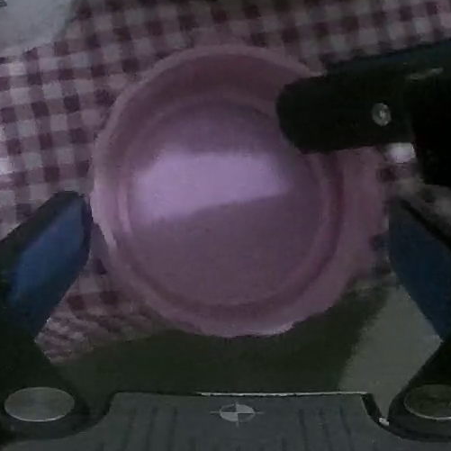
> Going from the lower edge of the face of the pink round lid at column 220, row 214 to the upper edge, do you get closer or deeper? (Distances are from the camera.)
Deeper.
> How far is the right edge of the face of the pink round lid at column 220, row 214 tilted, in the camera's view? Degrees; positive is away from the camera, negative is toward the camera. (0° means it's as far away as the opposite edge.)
2
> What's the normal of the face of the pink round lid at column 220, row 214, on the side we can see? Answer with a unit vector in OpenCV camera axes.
x=0.04, y=-0.14, z=-0.99
